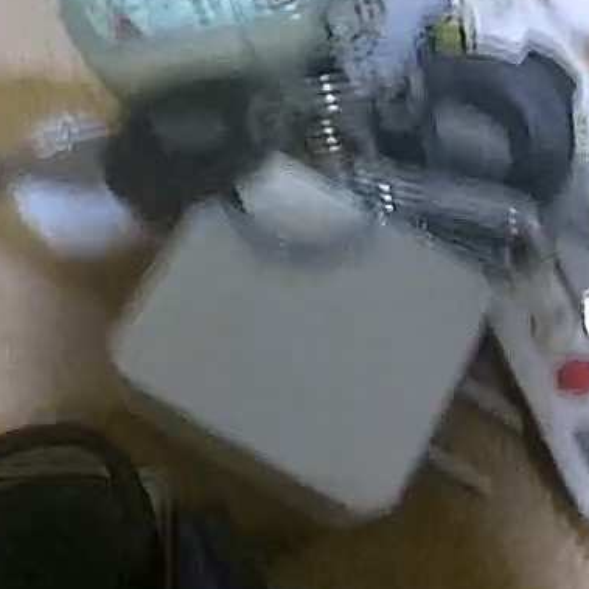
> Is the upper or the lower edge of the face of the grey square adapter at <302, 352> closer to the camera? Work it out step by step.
Normal (right, down, forward): [0.11, -0.35, -0.93]
Result: Lower
